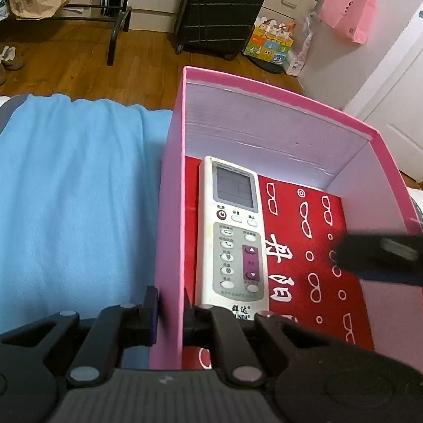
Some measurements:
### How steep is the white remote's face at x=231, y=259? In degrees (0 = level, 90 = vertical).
4 degrees

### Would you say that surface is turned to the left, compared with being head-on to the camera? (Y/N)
N

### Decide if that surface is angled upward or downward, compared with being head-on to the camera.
up

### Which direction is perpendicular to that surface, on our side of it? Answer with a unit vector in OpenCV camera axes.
[0.39, -0.45, -0.80]

